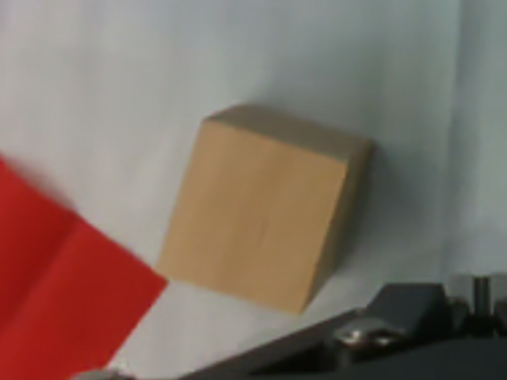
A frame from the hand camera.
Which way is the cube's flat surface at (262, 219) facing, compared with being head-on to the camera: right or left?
left
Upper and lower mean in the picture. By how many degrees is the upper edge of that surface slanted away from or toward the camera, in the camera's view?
12° toward
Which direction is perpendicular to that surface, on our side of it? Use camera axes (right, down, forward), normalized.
(-0.21, 0.18, -0.96)
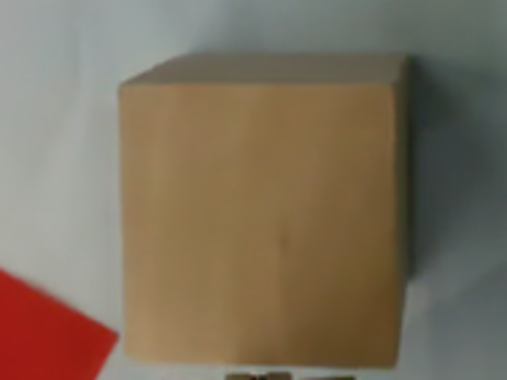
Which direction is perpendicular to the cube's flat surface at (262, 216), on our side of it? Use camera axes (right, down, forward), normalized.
(-0.12, 0.21, -0.97)
